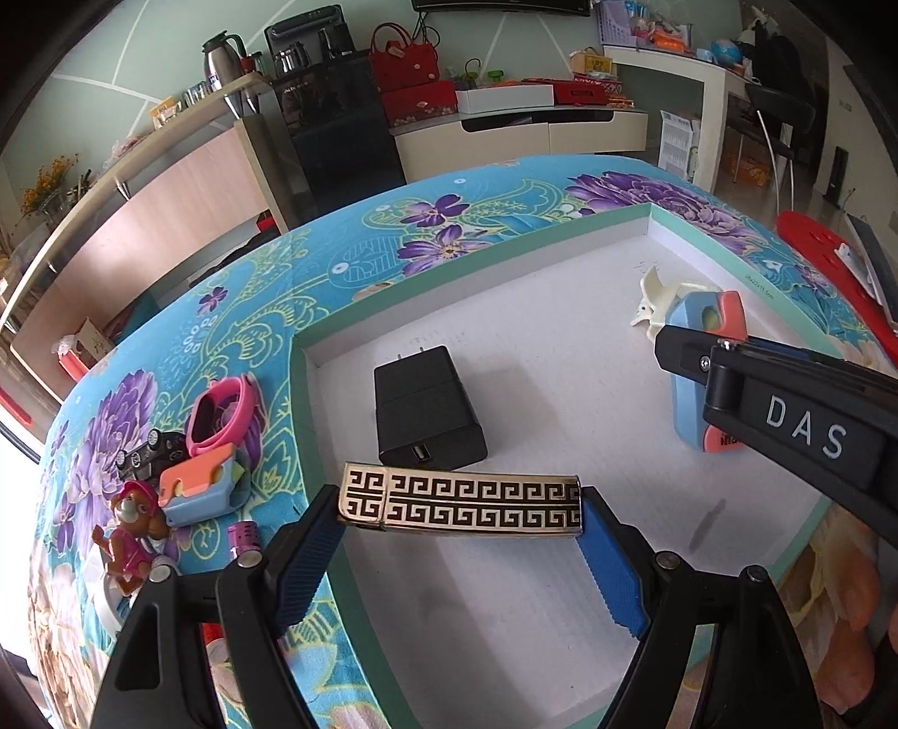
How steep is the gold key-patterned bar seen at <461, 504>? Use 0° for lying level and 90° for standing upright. 11°
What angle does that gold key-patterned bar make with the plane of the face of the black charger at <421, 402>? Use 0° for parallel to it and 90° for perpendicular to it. 13°
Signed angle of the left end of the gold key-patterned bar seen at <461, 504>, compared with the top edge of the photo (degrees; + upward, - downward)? 4
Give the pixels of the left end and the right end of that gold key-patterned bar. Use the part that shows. <340, 490> and <582, 509>
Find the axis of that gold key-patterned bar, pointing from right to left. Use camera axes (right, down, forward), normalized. x=-1.00, y=-0.08, z=0.04
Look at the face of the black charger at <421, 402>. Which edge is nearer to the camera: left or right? The right edge
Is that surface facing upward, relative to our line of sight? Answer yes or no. Yes
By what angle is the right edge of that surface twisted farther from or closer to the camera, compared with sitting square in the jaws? 12° closer to the camera
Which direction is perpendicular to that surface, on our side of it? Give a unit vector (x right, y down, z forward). x=-0.20, y=-0.69, z=-0.70
